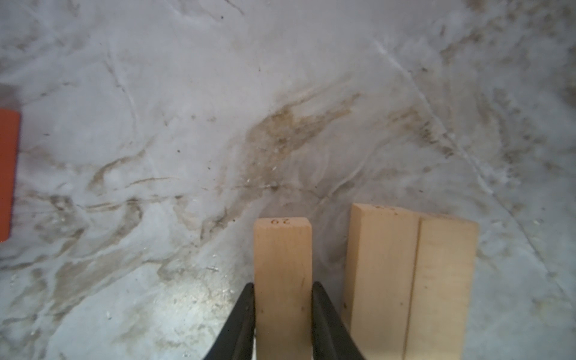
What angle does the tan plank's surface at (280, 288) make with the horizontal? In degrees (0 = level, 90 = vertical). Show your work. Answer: Normal (right, down, forward): x=0.04, y=-0.01, z=-1.00
Up: x=0.01, y=0.07, z=-1.00
Result: 5°
